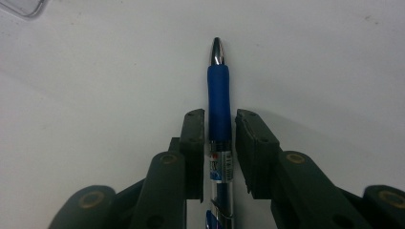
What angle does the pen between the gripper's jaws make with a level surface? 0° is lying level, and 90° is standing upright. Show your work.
Ends: upper 216,37; lower 222,228
Axis, lower to upper (right, down, forward): (-0.03, -1.00, 0.02)
Up: (-0.09, -0.06, -0.99)
Result: 2 degrees

